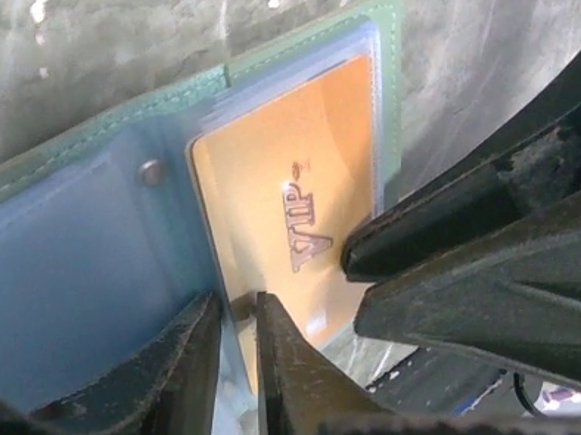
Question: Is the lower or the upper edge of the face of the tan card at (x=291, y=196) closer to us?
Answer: Upper.

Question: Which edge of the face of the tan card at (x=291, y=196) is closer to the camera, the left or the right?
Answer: Left.

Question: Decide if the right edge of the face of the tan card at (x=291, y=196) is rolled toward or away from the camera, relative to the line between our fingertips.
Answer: Away.

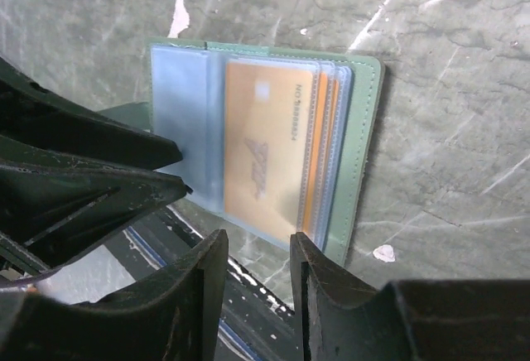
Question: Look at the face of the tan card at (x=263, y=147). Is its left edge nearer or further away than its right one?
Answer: Further away.

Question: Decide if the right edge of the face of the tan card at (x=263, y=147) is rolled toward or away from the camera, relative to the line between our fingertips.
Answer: Toward.

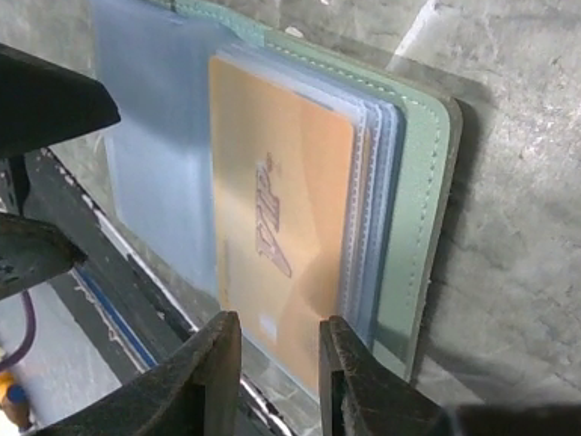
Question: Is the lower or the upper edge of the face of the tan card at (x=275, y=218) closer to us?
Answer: Upper.

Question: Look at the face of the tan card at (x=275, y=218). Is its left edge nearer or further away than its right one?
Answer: Further away.

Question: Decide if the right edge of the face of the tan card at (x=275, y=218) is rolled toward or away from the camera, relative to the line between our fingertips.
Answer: Toward.

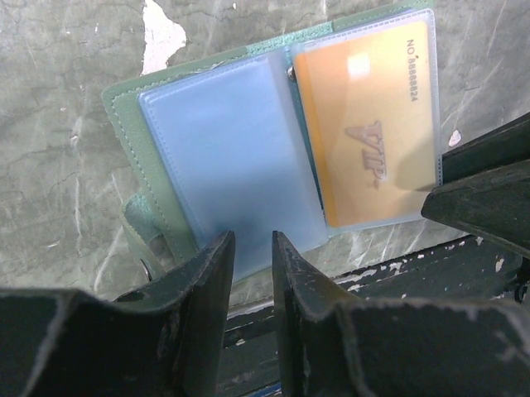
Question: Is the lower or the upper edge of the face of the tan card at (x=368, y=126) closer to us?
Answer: Upper.

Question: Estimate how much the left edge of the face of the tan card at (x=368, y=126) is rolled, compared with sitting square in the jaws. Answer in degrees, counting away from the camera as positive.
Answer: 1

